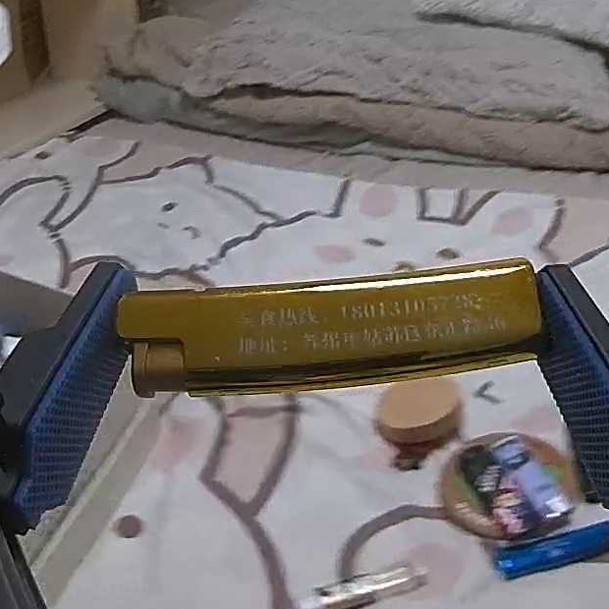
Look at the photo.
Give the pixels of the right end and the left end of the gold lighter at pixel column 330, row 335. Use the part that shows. column 540, row 307 and column 118, row 345
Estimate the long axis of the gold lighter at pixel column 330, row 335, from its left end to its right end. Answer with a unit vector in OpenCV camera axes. [1.00, -0.08, 0.01]
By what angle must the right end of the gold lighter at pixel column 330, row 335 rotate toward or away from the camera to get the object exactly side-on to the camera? turn it 3° toward the camera
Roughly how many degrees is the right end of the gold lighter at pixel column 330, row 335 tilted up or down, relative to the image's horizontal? 5° up
